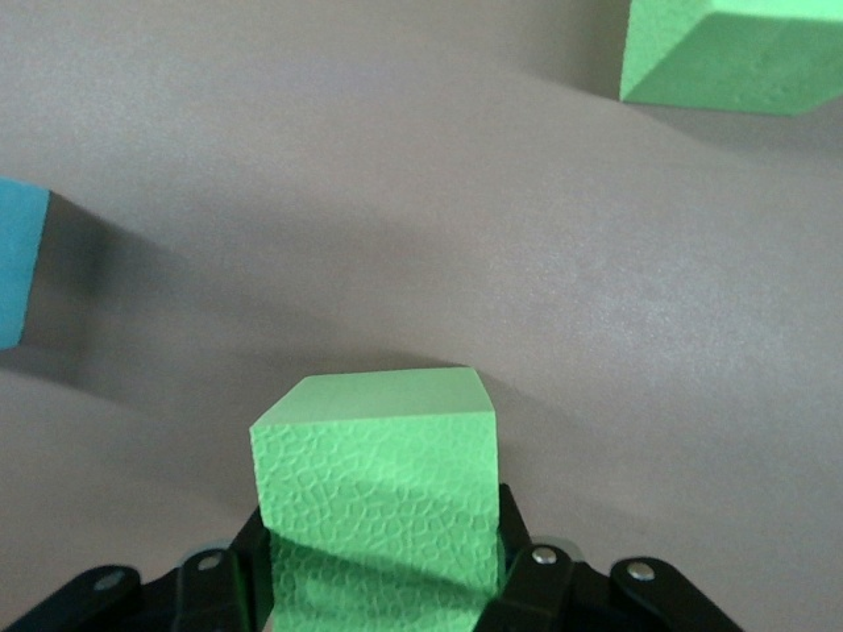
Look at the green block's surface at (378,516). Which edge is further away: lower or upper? the lower edge
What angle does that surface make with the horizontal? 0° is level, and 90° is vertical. 3°
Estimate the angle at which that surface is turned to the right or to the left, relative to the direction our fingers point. 0°
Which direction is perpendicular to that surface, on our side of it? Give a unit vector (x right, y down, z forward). x=0.00, y=0.10, z=-0.99
